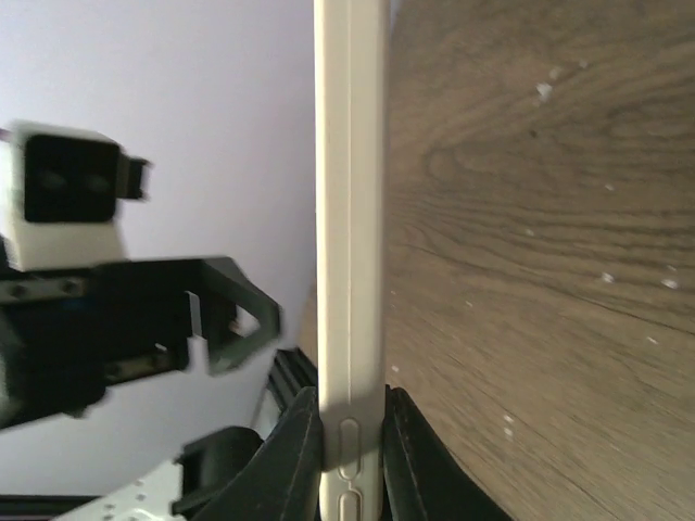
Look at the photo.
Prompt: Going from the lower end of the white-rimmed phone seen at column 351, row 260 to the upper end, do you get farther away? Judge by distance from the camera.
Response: Nope

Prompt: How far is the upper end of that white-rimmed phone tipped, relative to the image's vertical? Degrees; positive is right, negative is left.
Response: 0

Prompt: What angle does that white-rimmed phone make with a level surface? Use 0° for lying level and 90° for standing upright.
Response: 19°

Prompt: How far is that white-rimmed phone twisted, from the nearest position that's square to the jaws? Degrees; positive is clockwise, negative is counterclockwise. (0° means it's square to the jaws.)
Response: 0

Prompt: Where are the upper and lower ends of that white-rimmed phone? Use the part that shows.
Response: column 350, row 0 and column 350, row 520

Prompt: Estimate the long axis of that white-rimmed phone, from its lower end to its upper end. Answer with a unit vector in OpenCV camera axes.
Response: x=0.00, y=-0.98, z=-0.20

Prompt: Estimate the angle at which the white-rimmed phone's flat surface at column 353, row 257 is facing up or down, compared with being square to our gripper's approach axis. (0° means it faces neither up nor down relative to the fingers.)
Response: 14° up

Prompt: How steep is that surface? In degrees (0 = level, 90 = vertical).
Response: 73°

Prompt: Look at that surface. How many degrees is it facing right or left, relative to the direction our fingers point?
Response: 5° right

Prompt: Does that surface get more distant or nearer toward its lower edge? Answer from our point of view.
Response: More distant

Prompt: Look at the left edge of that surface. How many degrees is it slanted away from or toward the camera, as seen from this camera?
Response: 5° toward

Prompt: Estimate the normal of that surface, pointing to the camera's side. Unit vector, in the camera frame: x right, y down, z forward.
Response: x=0.08, y=0.20, z=-0.98

